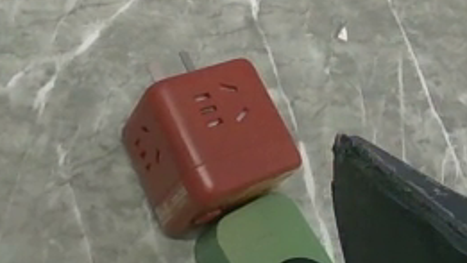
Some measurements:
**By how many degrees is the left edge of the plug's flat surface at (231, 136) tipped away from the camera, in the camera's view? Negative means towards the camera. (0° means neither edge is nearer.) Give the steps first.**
Normal (right, down, forward): x=0.37, y=-0.39, z=-0.84
Result: -24

